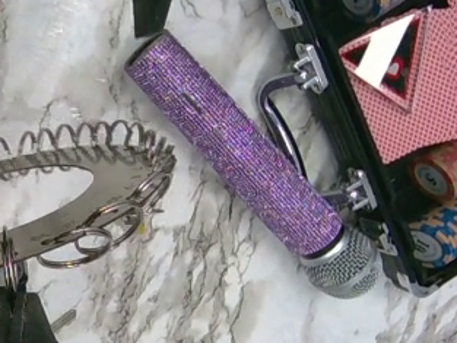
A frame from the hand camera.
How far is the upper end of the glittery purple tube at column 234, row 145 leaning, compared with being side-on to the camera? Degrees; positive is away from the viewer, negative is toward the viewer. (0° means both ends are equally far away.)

-22

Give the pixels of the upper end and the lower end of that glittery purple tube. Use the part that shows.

column 145, row 46 and column 326, row 249

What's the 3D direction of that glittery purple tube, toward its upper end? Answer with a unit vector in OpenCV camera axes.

x=-0.61, y=-0.69, z=-0.39

